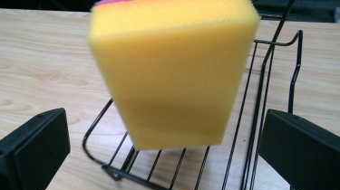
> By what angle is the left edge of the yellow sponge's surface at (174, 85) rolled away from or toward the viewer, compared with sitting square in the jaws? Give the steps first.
Normal (right, down, forward): [0.09, 0.75, -0.66]
Line between the fingertips: [0.99, 0.01, 0.12]
Result: toward by 1 degree
